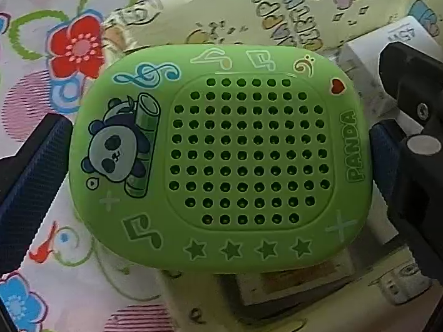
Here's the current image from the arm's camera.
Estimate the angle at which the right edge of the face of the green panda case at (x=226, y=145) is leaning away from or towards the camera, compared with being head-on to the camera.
1 degree away
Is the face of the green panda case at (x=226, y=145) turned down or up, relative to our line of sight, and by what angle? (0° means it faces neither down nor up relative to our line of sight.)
17 degrees up
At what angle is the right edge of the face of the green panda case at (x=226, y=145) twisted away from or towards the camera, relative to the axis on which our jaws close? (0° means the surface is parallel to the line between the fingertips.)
1 degree towards
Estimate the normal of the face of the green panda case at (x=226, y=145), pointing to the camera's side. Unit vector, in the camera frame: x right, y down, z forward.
[0.01, -0.24, -0.97]
